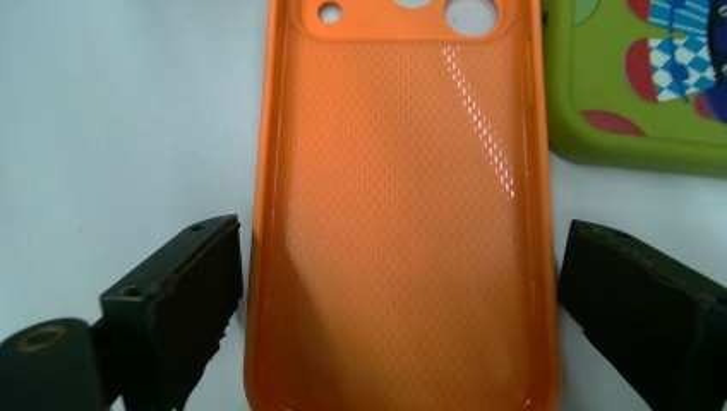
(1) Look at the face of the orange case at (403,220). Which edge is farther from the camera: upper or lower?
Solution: Upper.
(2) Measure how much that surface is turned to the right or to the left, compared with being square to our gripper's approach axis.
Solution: 2° left.
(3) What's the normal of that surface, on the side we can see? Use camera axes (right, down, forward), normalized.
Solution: x=-0.02, y=-0.19, z=-0.98
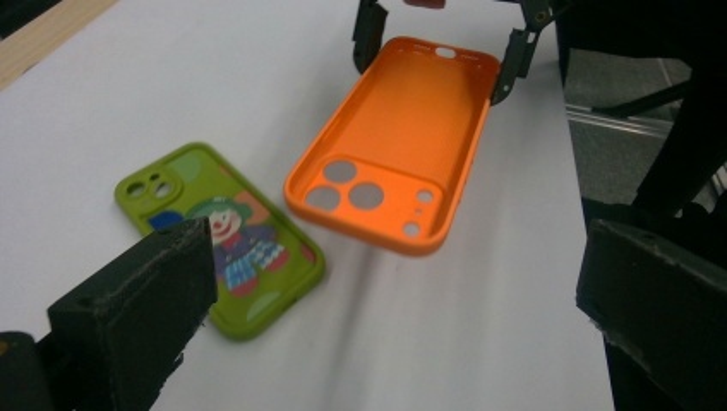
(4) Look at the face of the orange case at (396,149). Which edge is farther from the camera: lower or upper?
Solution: Upper.
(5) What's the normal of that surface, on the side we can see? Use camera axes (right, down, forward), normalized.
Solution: x=-0.01, y=-0.59, z=-0.80
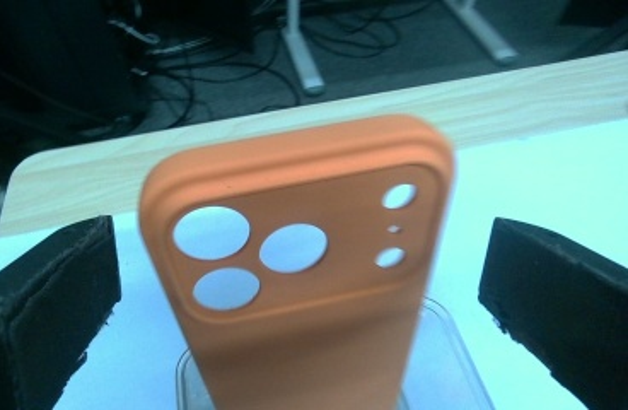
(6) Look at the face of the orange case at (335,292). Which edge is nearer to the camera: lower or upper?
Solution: Upper.
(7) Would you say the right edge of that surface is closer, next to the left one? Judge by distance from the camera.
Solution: No.
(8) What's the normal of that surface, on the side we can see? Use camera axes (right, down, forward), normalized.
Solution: x=0.27, y=0.56, z=-0.79
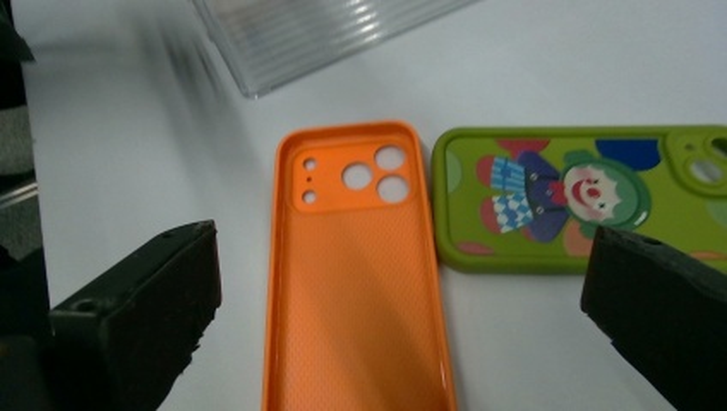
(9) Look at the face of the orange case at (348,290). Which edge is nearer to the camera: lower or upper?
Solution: Lower.
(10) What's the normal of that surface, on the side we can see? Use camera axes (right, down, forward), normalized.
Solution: x=-0.12, y=-0.45, z=-0.88
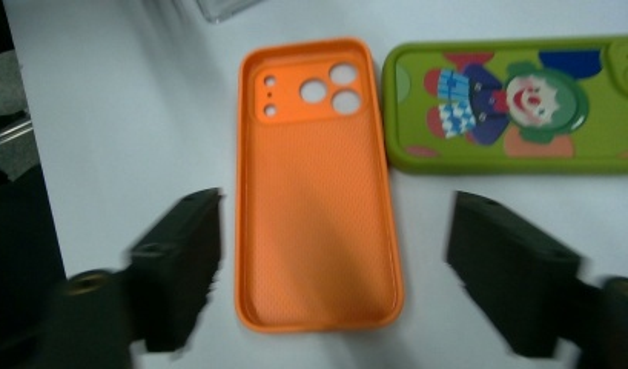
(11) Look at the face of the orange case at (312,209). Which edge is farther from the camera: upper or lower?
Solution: Upper.
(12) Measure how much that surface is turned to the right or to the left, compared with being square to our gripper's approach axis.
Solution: 11° left.
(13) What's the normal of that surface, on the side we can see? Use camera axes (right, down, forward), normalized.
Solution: x=-0.11, y=-0.35, z=-0.93
